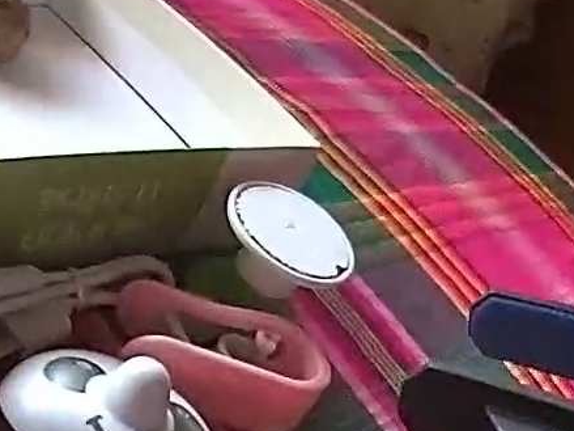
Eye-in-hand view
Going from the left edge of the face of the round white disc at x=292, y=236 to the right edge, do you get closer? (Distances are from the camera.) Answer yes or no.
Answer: no
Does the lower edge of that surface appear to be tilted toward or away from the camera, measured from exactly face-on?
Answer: toward the camera
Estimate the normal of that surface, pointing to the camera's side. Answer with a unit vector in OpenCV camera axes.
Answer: (0.47, -0.72, -0.51)
